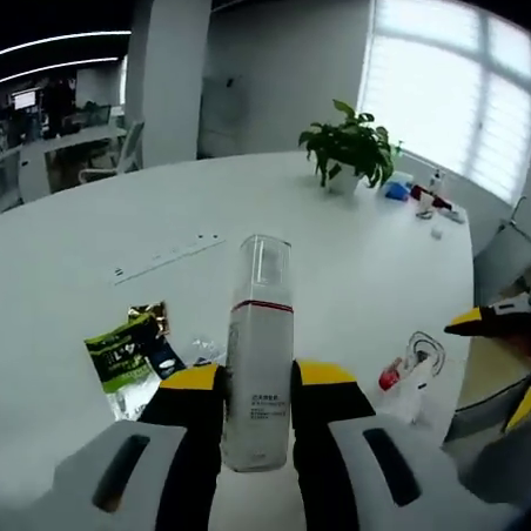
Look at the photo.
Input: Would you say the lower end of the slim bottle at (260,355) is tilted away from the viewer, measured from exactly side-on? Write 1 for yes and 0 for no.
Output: 0
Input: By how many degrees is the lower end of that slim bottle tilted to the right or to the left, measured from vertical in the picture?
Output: 3 deg to the left
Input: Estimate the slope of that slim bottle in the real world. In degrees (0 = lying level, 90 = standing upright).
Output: 25 deg
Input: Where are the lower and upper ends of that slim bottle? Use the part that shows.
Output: (253,472) and (266,235)
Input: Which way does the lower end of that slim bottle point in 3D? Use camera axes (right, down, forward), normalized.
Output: (-0.03, 0.89, -0.46)
